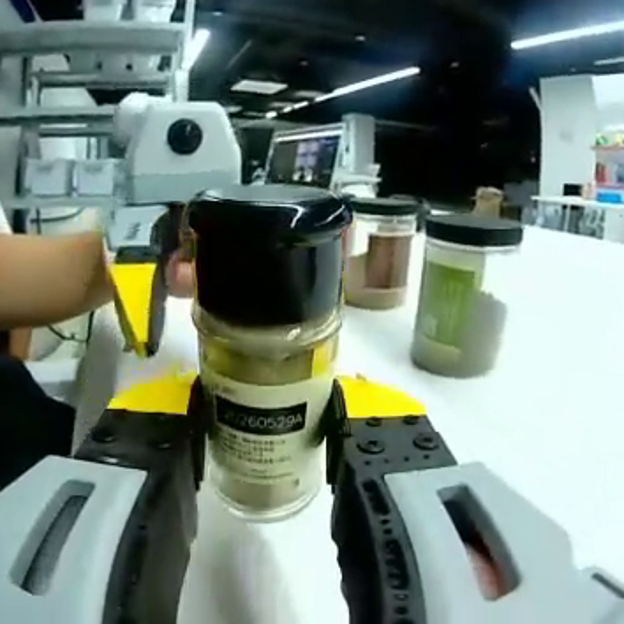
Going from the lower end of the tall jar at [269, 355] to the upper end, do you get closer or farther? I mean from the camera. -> closer
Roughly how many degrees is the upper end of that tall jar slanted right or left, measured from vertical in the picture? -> 2 degrees right
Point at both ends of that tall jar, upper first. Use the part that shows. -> [273, 185] and [264, 520]
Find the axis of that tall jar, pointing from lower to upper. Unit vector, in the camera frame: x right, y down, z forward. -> [0.05, -0.91, -0.41]
